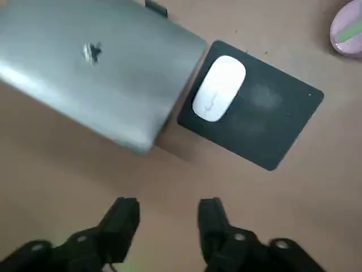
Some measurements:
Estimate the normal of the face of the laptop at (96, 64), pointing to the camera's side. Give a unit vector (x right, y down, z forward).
(0.02, -0.03, -1.00)
